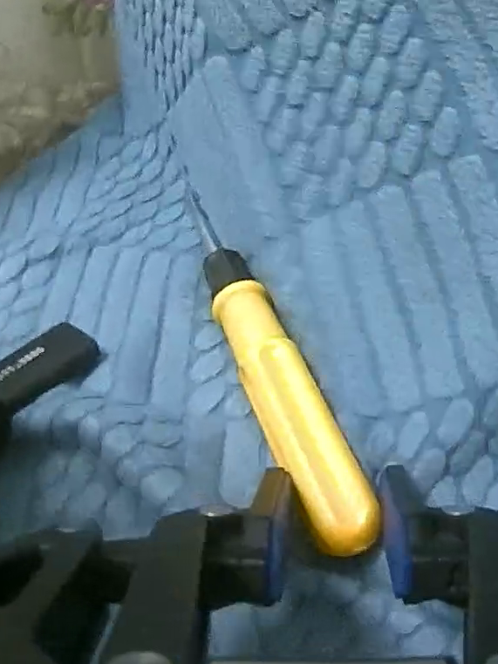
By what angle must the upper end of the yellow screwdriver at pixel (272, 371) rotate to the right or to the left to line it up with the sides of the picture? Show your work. Ends: upper (187, 188); lower (361, 552)
Result: Turn it to the right by 26 deg
